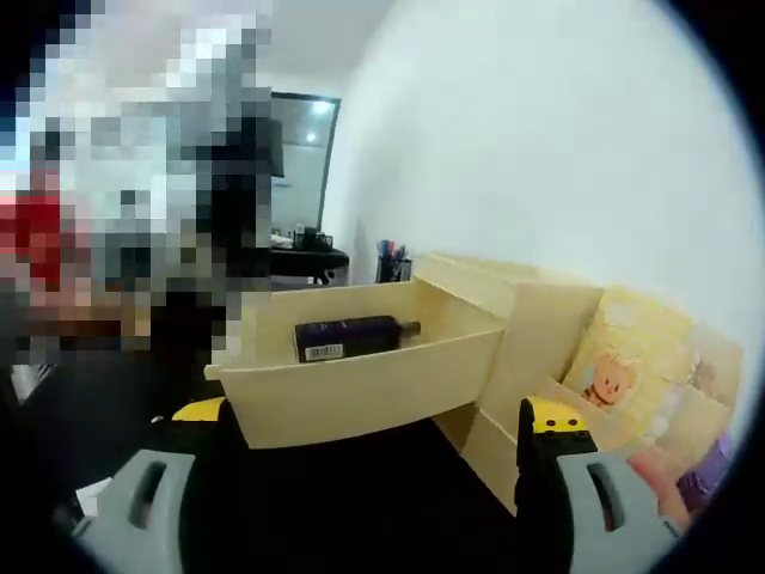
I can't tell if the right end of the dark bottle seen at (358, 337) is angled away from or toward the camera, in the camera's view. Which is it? away from the camera
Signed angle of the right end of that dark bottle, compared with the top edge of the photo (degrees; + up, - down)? 9
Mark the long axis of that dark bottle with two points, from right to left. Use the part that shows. (420, 326) and (295, 345)
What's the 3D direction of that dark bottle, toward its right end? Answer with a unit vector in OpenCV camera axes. x=0.92, y=-0.08, z=0.39
